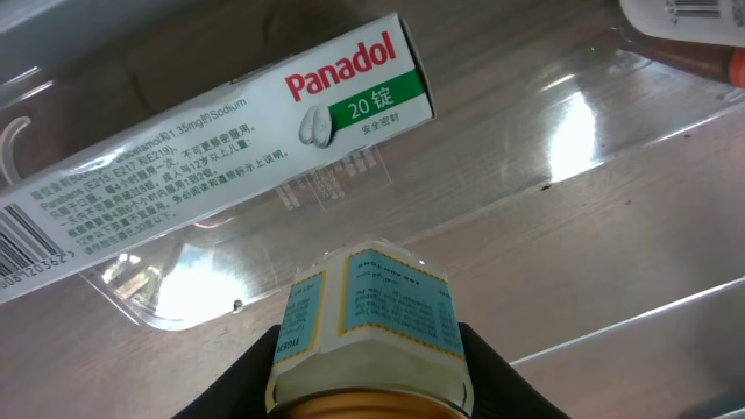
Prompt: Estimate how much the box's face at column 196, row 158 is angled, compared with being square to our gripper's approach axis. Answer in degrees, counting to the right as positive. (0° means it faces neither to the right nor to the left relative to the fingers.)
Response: 7

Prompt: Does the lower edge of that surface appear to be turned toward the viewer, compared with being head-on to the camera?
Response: no

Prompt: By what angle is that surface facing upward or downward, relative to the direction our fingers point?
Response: downward by 4°

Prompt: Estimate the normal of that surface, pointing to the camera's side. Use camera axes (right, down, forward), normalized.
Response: [0.11, 0.50, -0.86]

